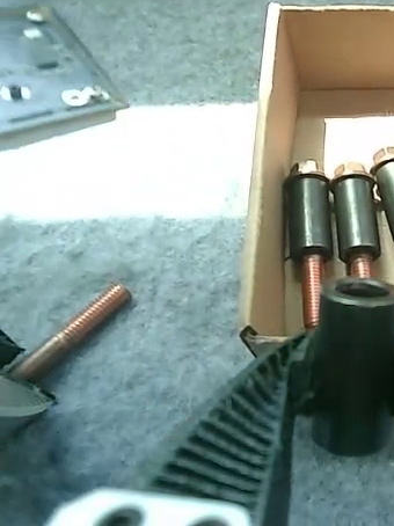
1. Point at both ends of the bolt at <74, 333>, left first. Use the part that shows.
<18, 381> and <125, 288>
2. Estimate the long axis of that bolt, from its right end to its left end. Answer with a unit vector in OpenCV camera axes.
(-0.71, 0.68, -0.18)
